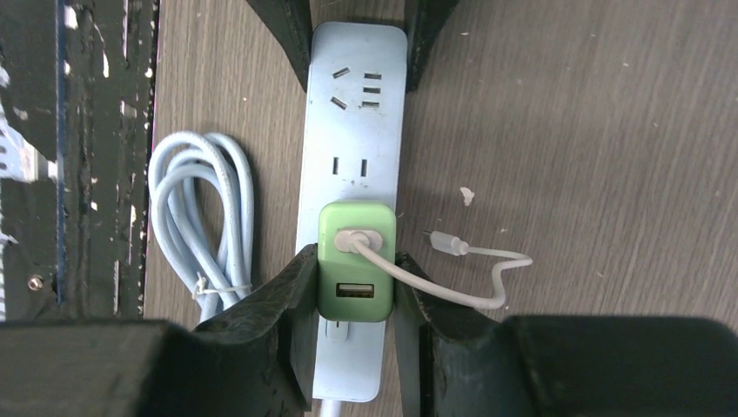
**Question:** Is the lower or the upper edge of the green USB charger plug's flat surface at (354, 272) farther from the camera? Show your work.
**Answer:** Normal (right, down, forward): x=-0.03, y=0.09, z=-1.00
Result: Lower

